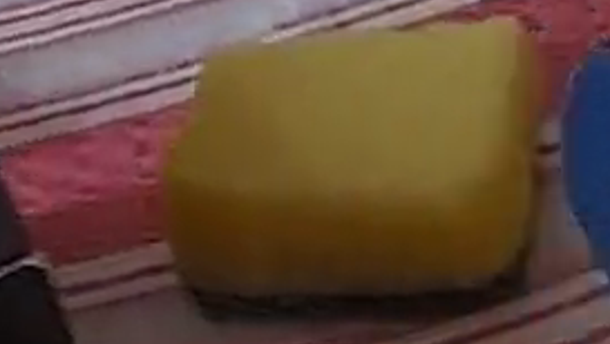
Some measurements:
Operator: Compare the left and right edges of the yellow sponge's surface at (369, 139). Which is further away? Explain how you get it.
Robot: Normal (right, down, forward): [-0.18, -0.74, -0.64]
Result: the left edge
